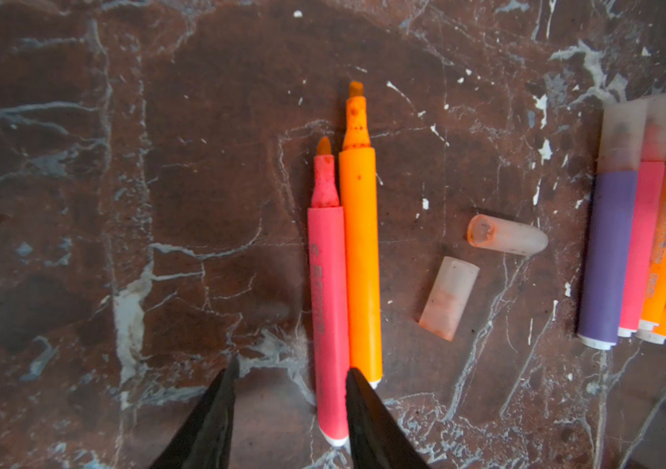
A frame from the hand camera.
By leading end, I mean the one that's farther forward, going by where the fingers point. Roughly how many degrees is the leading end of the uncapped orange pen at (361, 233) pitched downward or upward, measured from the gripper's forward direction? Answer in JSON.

{"direction": "up", "degrees": 69}

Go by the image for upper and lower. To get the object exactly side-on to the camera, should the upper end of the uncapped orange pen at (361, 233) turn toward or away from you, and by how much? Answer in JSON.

{"turn": "away", "degrees": 8}

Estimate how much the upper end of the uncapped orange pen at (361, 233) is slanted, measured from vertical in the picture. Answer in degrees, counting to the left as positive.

2

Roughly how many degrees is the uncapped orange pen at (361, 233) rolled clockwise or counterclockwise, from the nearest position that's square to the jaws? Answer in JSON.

{"direction": "CCW", "degrees": 4}

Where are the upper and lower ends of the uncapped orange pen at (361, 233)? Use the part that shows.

(355, 81) and (367, 386)

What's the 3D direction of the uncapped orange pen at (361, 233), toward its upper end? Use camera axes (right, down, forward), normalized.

[-0.05, -0.99, -0.11]

